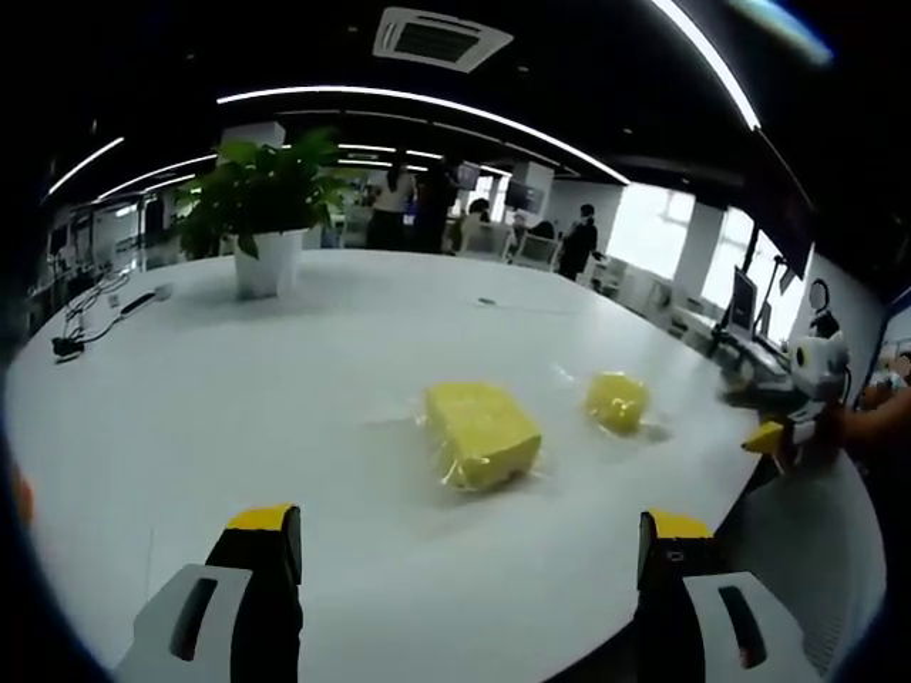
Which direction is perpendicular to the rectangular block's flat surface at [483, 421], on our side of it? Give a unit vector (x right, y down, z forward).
(0.16, -0.88, -0.45)
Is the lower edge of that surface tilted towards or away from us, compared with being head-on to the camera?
towards
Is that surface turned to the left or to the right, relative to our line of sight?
right
